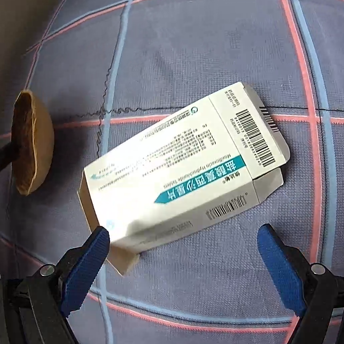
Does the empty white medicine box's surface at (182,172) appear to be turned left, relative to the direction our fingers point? yep
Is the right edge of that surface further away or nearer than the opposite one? nearer
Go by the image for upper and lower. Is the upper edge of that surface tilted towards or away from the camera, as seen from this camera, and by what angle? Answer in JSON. {"direction": "away", "degrees": 8}
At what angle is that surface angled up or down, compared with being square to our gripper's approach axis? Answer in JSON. {"direction": "up", "degrees": 22}
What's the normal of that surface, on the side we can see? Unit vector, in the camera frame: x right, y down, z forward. [-0.34, -0.13, -0.93]
